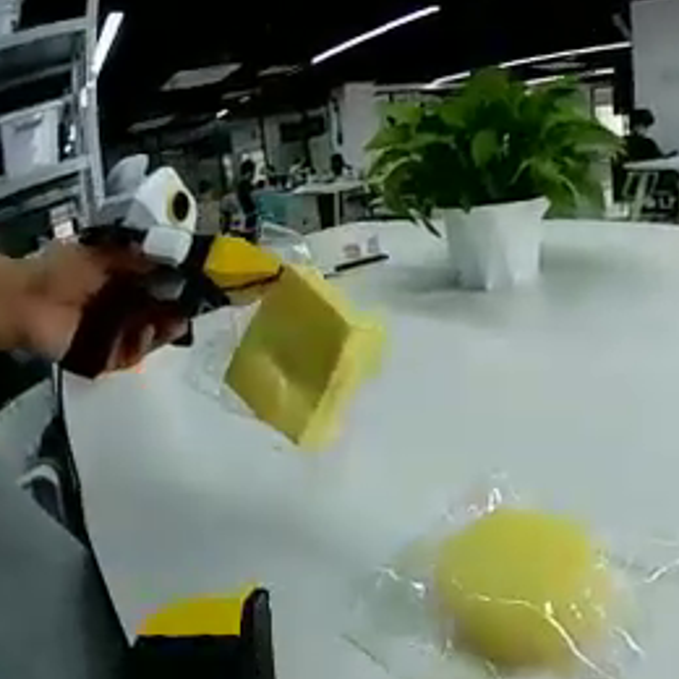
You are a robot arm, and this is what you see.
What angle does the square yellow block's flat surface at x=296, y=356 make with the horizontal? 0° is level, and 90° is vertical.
53 degrees
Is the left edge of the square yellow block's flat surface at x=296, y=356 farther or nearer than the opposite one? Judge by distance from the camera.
Farther
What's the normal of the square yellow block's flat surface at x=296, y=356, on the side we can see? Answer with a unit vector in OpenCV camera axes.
x=-0.54, y=-0.25, z=-0.80
